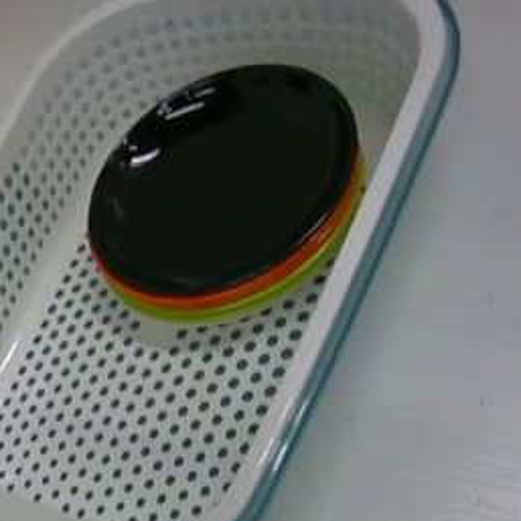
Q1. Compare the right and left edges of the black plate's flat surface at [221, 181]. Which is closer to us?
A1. The right edge.

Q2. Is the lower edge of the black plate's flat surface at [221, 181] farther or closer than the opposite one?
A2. Closer.

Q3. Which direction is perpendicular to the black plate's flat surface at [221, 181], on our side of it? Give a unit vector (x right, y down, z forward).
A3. [-0.22, -0.54, -0.81]

